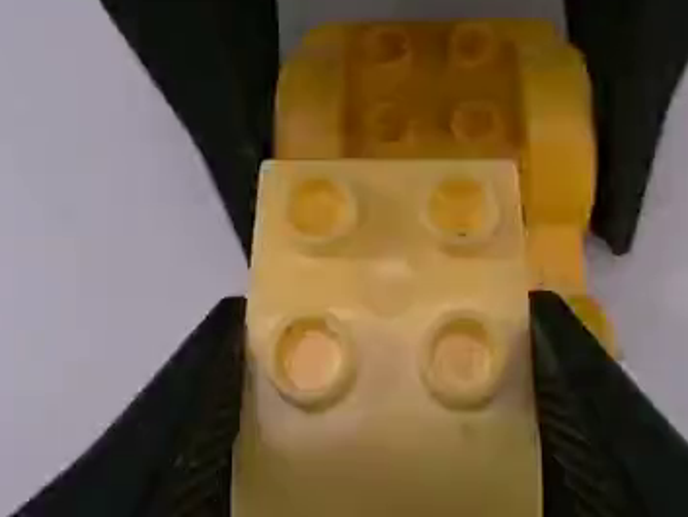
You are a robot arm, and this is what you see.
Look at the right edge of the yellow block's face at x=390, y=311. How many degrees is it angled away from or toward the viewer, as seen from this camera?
Toward by 2 degrees
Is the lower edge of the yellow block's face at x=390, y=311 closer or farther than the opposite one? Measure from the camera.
Closer
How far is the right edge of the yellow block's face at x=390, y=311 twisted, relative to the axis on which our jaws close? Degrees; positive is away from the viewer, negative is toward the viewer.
-1
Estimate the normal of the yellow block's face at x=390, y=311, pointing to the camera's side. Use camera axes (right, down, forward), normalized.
[-0.09, -0.28, -0.96]
